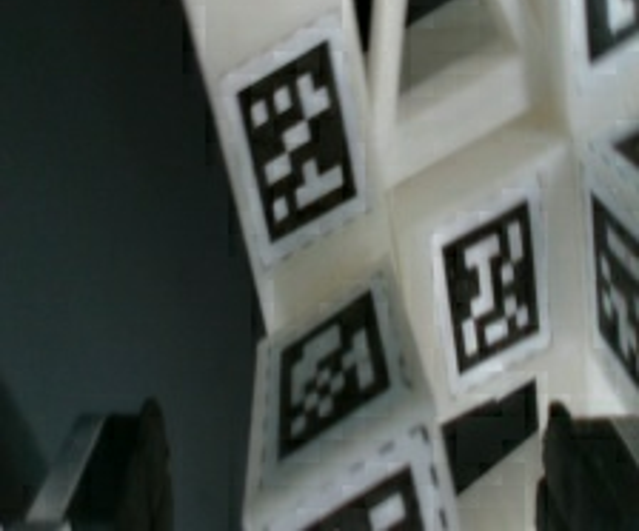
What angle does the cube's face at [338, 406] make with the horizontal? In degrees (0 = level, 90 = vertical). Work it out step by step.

Normal (right, down, forward): (-0.33, -0.85, -0.40)
Up: (0.07, 0.44, -0.89)
Result: 87°

